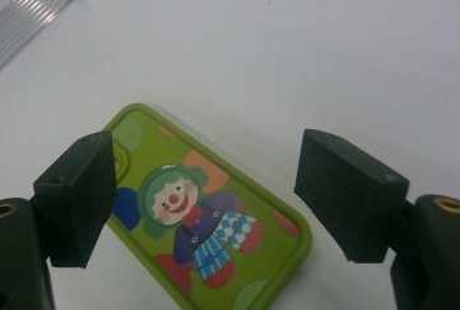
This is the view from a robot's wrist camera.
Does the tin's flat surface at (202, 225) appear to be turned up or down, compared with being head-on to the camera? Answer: Up
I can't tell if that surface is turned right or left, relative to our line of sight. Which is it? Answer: Left
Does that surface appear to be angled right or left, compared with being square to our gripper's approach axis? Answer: Left
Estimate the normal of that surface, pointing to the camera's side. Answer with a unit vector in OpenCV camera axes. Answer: x=-0.15, y=-0.40, z=-0.90
